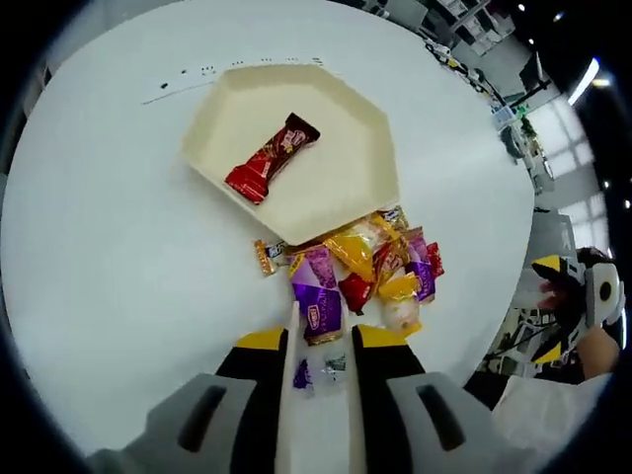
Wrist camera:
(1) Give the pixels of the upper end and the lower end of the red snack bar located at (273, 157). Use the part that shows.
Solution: (308, 122) and (239, 194)
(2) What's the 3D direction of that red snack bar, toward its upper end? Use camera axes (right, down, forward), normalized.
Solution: [0.51, -0.80, 0.31]
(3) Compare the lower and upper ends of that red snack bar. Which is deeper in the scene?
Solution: Upper
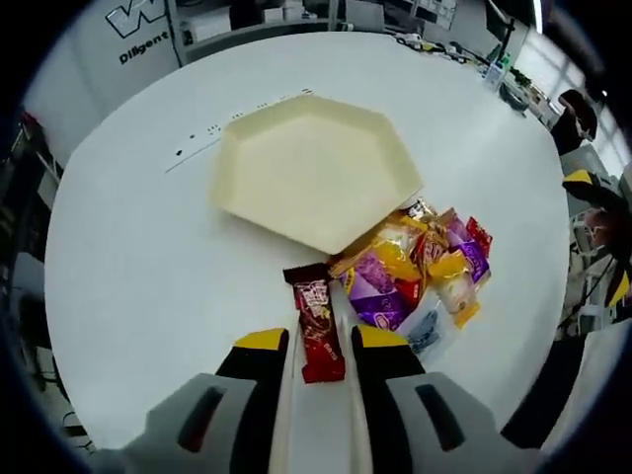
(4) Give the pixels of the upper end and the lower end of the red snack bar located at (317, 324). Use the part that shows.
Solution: (306, 265) and (329, 382)
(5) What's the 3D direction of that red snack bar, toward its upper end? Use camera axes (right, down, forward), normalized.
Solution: [-0.18, -0.92, 0.36]
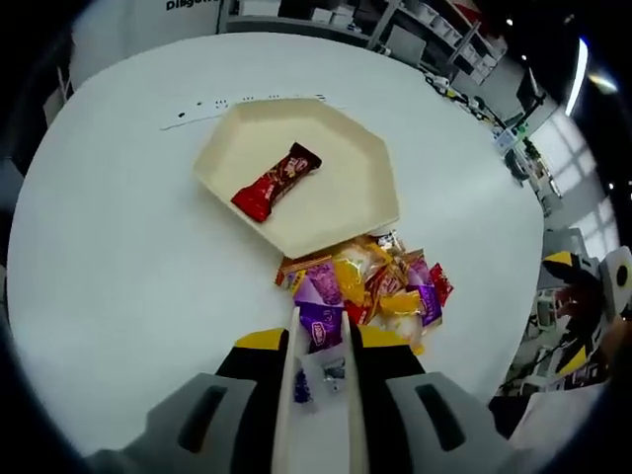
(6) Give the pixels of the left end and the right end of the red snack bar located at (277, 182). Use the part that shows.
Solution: (243, 215) and (312, 150)
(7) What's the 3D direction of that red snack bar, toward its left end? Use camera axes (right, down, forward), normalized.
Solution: [-0.54, 0.72, -0.44]
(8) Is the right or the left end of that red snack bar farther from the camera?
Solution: Right
